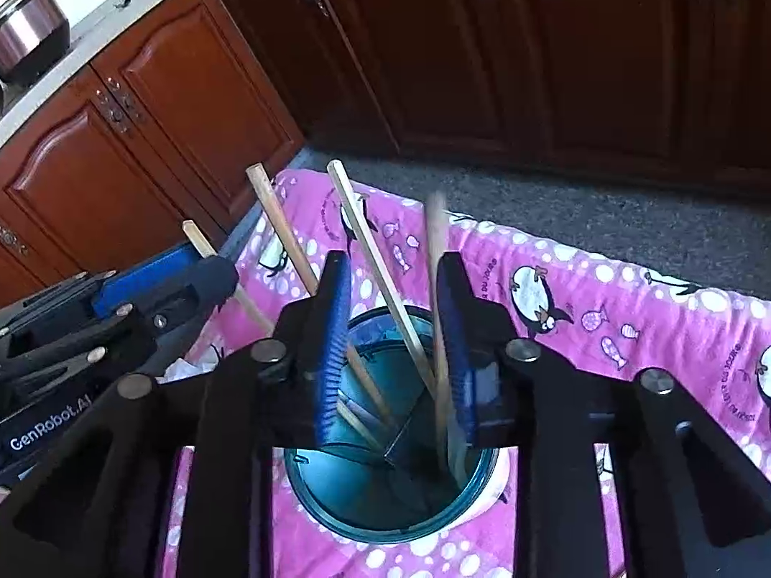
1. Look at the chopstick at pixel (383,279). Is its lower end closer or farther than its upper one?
farther
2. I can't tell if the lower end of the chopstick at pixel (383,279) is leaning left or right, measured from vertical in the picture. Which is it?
right
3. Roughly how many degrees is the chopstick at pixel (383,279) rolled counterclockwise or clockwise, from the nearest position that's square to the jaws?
counterclockwise by 23°
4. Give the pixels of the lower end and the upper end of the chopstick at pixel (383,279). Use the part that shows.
(437,396) and (331,160)
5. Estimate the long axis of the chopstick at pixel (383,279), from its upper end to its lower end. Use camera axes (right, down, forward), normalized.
(0.38, 0.85, 0.37)
